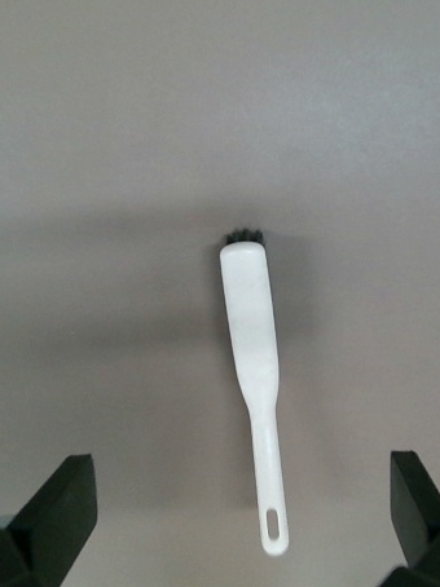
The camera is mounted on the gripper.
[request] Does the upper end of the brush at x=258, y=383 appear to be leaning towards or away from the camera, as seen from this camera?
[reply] Towards.
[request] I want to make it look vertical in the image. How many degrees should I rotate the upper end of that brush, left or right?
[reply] Turn it 7 degrees right.
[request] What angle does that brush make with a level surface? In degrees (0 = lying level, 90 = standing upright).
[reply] 0 degrees.
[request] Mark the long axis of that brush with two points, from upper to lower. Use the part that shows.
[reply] x=239, y=229 and x=279, y=555
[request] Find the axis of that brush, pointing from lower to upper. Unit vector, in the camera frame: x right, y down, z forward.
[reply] (-0.13, -0.96, -0.24)
